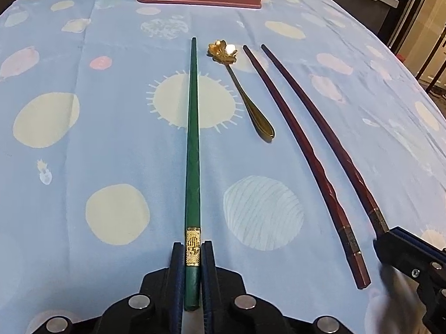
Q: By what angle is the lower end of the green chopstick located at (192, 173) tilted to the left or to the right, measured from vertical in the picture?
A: 0 degrees.
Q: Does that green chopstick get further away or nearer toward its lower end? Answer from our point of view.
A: Nearer.
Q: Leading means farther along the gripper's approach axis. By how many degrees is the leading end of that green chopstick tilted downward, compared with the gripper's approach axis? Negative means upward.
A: -41
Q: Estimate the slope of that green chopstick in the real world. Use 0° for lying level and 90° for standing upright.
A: 1 degree.
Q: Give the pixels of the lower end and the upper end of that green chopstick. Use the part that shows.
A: (192, 310) and (193, 37)
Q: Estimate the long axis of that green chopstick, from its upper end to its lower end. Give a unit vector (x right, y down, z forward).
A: [0.06, 0.81, -0.59]
